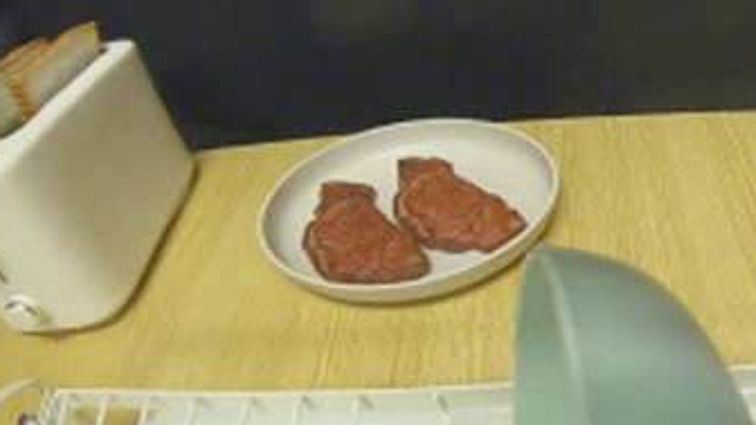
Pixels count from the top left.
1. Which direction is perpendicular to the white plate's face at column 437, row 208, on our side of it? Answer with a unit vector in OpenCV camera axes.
x=-0.26, y=-0.76, z=-0.60
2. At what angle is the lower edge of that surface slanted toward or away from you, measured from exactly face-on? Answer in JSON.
{"direction": "toward", "degrees": 51}
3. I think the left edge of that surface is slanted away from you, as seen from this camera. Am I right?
Yes
